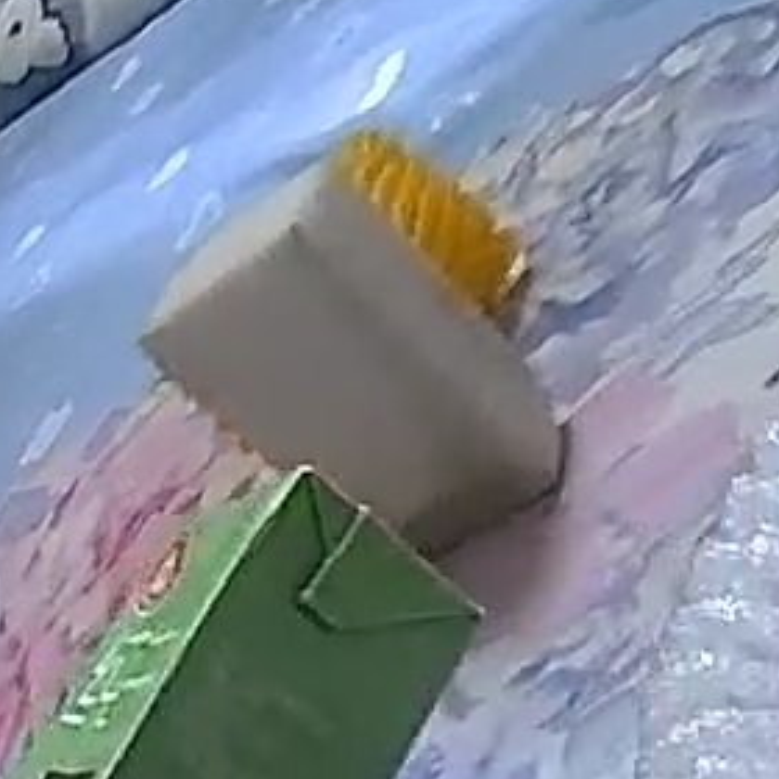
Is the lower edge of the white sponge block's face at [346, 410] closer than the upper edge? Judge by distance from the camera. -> Nope.
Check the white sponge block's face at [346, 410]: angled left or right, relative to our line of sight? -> Left.
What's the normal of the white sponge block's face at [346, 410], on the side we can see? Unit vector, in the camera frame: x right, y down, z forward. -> (-0.18, 0.63, -0.75)
